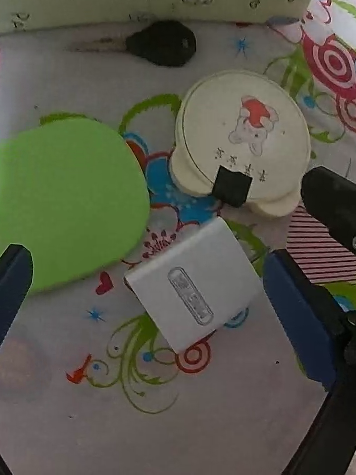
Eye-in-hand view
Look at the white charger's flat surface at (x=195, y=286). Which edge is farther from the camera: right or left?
The right edge.
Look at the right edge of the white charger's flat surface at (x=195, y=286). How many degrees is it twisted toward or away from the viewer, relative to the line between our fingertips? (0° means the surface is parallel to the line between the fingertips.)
Away from the viewer by 6°.
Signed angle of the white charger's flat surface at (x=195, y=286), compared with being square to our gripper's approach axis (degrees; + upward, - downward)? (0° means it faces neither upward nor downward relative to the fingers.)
31
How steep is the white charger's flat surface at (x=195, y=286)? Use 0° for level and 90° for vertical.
2°.
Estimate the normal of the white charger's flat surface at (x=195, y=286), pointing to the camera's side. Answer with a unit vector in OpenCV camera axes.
(0.21, -0.04, -0.98)
